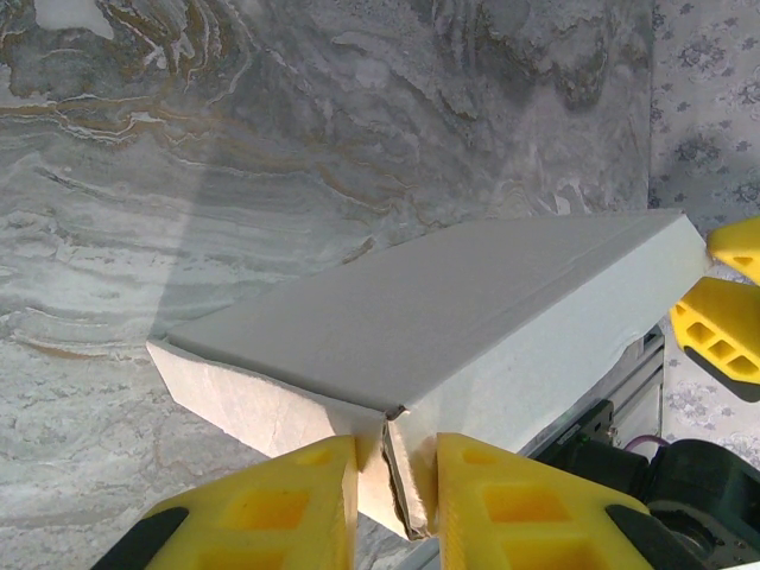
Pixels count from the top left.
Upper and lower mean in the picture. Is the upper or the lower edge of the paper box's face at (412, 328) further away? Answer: upper
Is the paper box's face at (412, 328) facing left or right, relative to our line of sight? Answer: left
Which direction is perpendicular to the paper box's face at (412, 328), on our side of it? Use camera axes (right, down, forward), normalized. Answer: [-0.20, -0.95, -0.26]
